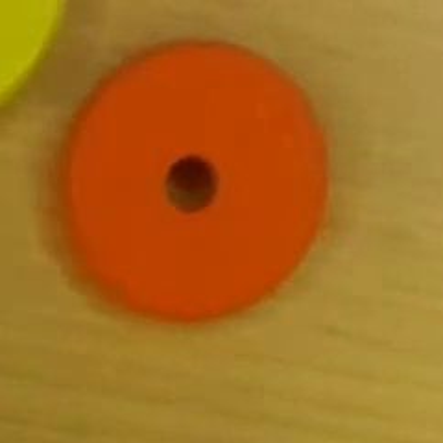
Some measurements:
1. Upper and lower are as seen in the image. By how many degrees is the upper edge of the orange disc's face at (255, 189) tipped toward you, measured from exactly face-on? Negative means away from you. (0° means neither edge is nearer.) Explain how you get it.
Normal (right, down, forward): x=0.15, y=0.05, z=-0.99
Result: 2
